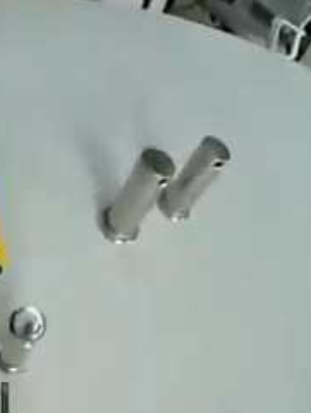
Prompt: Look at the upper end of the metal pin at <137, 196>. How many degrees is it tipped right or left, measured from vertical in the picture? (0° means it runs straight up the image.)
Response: 31 deg right

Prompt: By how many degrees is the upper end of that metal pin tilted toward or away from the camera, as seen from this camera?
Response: 45 deg toward

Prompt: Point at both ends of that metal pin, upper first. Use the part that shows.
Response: <164, 152> and <110, 240>

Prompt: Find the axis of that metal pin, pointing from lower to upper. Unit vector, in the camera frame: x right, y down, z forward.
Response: (0.43, -0.59, -0.68)

